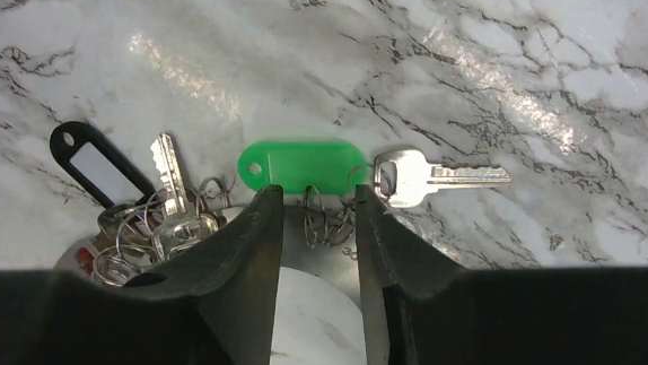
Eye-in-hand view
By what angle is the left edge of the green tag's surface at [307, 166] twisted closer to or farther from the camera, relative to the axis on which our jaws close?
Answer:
Farther by 3 deg
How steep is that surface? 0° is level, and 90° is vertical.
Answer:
3 deg
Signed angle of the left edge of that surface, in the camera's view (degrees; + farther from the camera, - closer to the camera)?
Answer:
7
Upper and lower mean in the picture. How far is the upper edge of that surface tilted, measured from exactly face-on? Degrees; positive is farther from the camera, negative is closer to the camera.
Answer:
-22
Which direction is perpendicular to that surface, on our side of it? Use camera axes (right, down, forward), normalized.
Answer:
(-0.07, 0.41, -0.91)
